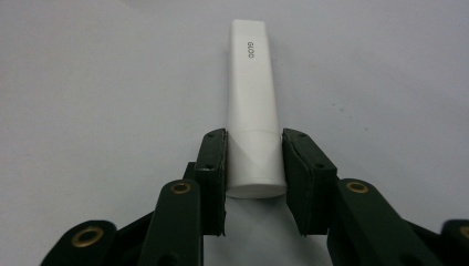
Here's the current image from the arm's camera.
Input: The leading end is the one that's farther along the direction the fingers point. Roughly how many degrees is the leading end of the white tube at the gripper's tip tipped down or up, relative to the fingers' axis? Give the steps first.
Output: Ends: upper [248, 19]; lower [258, 198]
Axis, lower to upper (right, down, forward): [-0.01, -0.88, 0.47]
Fingers: [-0.01, -0.30, 0.96]
Result: up by 45 degrees
